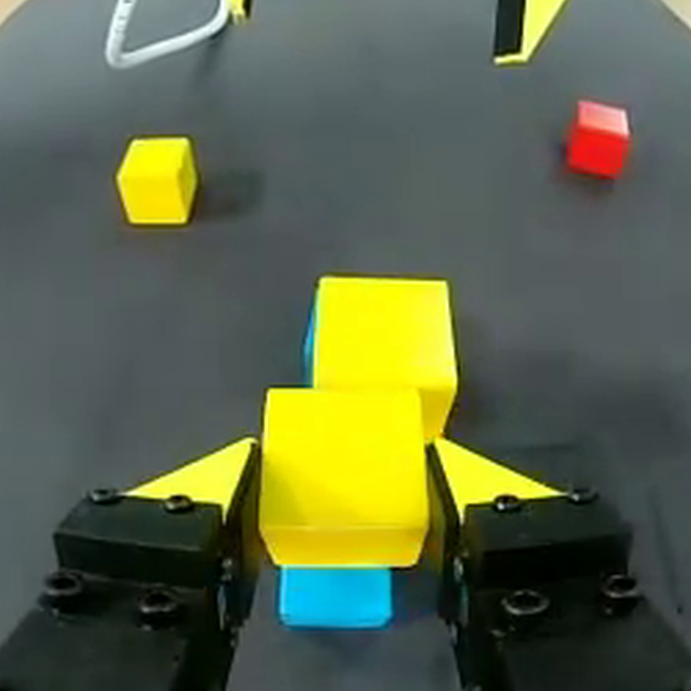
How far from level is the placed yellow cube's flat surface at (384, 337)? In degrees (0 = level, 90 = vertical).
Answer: 2 deg
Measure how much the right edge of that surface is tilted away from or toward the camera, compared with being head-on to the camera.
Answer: away by 4 deg
